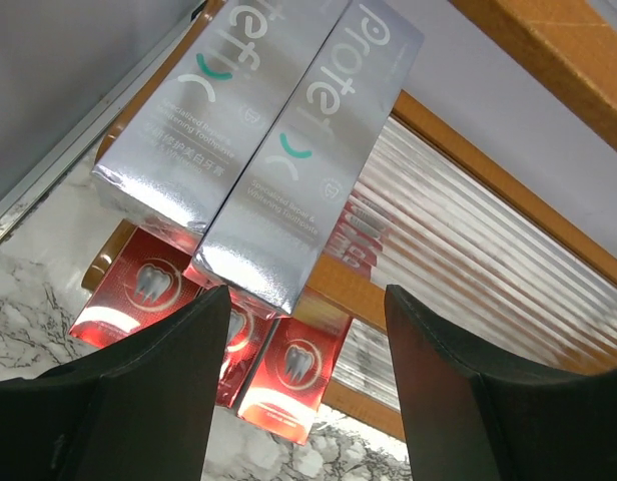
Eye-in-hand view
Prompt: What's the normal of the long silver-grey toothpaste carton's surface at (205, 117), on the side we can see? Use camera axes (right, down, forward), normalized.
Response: [0.38, -0.19, -0.91]

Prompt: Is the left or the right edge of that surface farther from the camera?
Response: Right

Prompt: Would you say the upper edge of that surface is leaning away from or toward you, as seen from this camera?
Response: Away

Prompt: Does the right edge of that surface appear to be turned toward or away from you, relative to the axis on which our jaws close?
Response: Away

